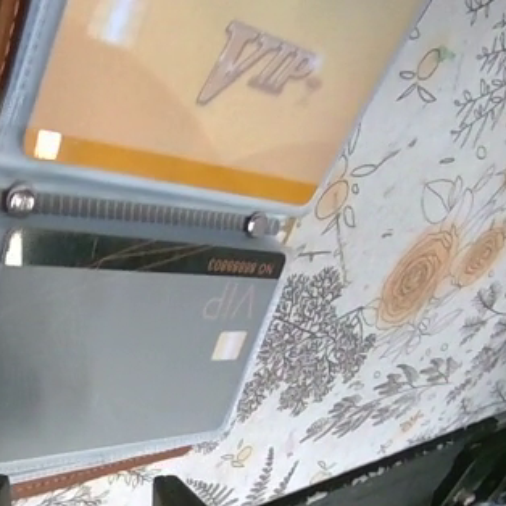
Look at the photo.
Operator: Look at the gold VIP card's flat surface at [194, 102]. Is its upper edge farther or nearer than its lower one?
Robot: Nearer.
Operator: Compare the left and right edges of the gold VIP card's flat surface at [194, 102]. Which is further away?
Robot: Right.
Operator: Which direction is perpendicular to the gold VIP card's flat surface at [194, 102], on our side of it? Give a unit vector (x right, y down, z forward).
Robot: (0.64, 0.51, -0.58)
